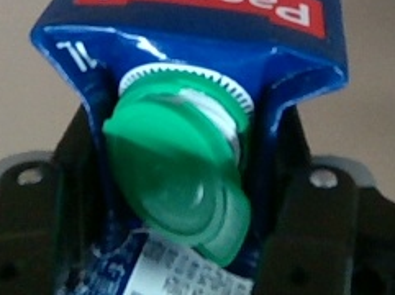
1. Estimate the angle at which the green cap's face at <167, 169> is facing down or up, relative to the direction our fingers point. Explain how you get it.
Normal (right, down, forward): [-0.42, 0.56, -0.71]
Fingers: [0.05, -0.43, 0.90]
Result: 12° down
